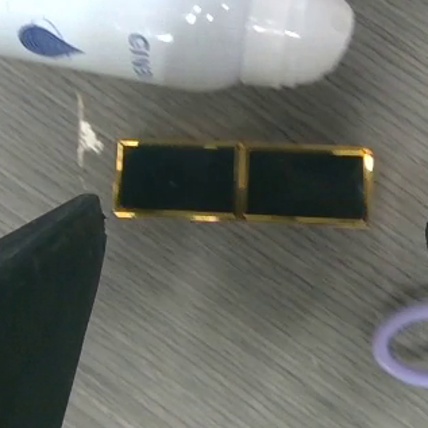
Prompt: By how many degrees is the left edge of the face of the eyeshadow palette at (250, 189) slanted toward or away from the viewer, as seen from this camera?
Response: away by 4 deg

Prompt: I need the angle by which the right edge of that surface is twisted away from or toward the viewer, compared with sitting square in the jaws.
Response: toward by 1 deg

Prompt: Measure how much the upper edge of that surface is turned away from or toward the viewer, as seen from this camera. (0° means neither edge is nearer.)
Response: toward by 3 deg

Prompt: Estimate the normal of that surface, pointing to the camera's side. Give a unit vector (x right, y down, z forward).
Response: (-0.12, 0.09, -0.99)

